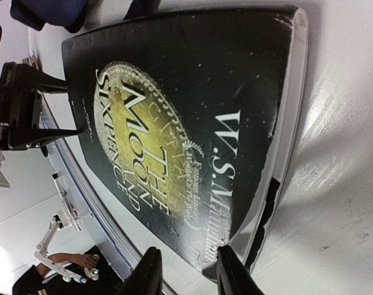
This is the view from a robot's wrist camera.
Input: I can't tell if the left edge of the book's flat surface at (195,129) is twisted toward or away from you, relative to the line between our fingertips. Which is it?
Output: Away.
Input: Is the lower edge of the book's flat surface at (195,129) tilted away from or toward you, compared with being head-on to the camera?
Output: Away.
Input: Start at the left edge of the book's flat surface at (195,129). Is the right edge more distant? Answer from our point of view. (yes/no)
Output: No.
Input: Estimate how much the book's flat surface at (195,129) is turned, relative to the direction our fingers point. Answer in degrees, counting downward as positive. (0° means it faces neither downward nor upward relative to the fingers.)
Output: 1
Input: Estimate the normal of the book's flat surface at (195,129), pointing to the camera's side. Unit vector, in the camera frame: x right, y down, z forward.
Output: x=-0.67, y=0.36, z=-0.65
